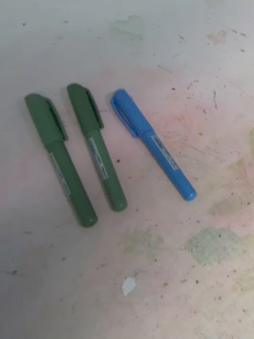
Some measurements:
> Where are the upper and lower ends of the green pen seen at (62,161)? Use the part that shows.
(35,92) and (88,227)
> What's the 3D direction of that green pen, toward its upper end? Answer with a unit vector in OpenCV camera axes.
x=-0.37, y=-0.80, z=0.47
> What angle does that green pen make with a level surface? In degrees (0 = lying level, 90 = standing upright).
1°
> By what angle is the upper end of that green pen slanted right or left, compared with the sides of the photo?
Left by 22°
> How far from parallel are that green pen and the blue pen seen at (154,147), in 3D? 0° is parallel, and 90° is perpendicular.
8°
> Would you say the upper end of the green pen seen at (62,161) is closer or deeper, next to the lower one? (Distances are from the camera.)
Deeper
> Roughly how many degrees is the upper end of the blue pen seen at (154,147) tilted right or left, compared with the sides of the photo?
Left by 37°
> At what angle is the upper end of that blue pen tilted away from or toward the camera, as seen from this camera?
Away by 29°
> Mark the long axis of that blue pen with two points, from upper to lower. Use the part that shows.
(113,92) and (193,198)
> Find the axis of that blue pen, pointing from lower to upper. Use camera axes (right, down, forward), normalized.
x=-0.50, y=-0.73, z=0.46
